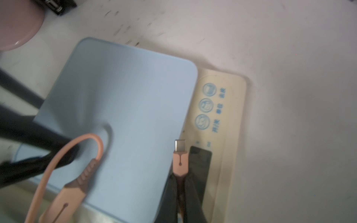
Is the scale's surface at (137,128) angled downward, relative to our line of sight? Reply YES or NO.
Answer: NO
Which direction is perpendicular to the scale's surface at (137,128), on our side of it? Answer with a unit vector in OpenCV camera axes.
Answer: [-0.05, -0.29, -0.95]
